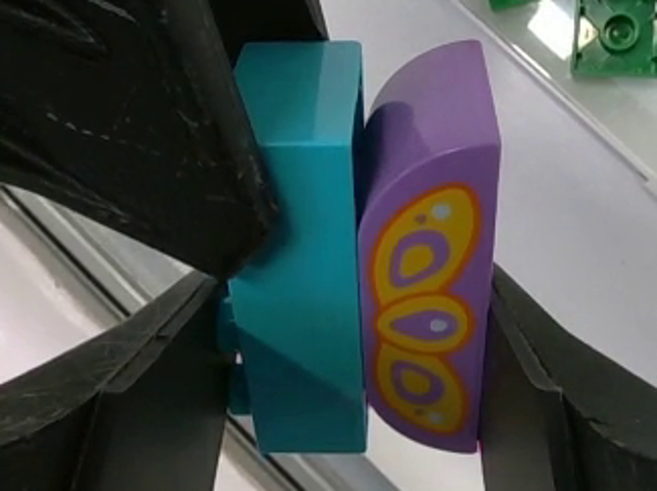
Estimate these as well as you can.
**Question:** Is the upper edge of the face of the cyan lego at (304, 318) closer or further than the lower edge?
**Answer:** closer

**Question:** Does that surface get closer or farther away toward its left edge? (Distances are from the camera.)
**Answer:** farther away

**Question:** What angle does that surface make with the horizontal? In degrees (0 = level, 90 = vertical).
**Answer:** 28°

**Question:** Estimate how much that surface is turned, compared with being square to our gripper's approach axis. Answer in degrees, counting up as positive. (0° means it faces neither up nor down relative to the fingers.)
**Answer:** 18

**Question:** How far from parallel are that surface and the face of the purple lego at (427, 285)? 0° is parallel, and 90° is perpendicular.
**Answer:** 1°

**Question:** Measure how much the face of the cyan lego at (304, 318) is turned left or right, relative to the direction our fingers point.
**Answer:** left by 3°

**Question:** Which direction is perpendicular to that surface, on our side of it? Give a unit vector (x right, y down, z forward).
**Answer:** (-0.12, 0.60, -0.79)

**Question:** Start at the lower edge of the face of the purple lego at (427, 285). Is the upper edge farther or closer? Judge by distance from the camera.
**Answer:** closer

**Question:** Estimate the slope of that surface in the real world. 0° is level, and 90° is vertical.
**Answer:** 27°

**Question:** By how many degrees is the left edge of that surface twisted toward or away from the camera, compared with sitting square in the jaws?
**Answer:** away by 2°

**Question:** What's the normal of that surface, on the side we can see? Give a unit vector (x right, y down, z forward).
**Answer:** (-0.10, 0.59, -0.80)

